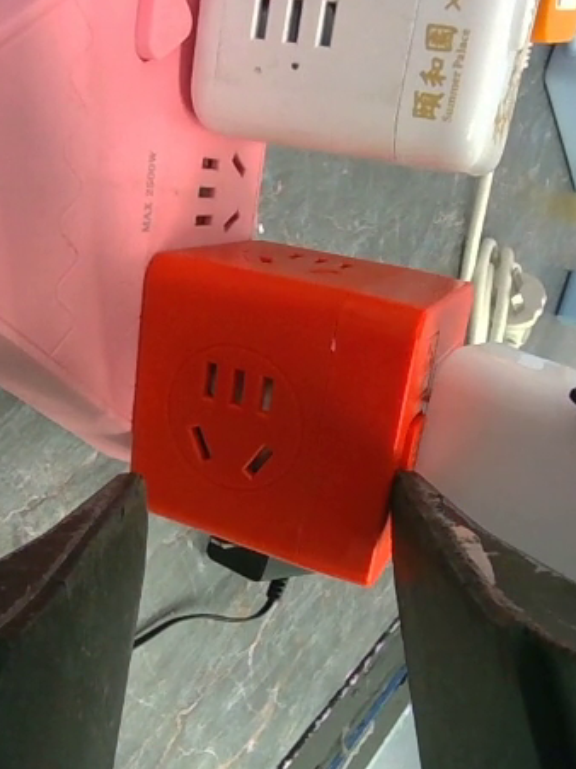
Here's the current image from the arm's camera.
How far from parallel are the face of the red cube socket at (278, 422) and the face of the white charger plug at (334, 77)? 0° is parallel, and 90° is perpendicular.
16°

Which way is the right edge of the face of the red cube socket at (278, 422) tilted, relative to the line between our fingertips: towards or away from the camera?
towards

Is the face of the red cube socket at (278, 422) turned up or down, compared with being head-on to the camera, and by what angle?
14° down

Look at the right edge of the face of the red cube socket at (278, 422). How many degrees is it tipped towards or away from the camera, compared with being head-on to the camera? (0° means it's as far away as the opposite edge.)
21° towards

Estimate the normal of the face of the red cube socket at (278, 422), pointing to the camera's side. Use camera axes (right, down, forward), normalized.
(-0.34, 0.19, -0.92)

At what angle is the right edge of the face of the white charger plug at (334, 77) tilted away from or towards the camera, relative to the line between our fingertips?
23° towards

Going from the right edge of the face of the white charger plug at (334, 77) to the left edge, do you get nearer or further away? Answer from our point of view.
further away

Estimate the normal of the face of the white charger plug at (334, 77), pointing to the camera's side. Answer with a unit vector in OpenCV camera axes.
(-0.37, 0.44, -0.82)

